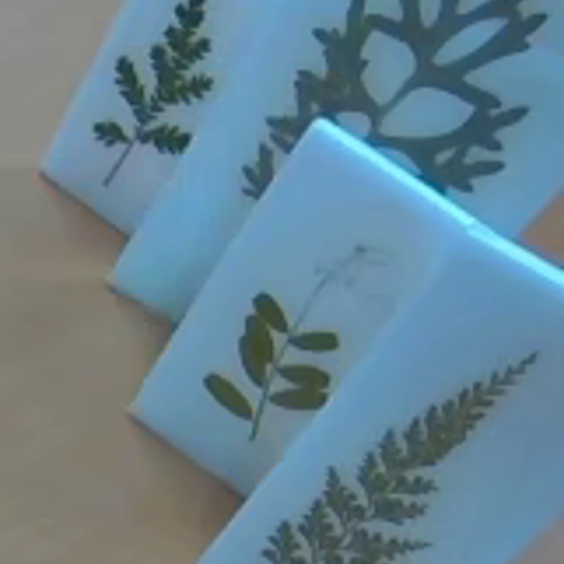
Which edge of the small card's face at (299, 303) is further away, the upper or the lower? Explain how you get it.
Normal (right, down, forward): x=-0.42, y=0.24, z=-0.87
Result: lower

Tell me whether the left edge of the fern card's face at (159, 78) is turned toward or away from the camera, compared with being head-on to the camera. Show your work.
Normal (right, down, forward): x=-0.47, y=0.19, z=-0.86
Result: away

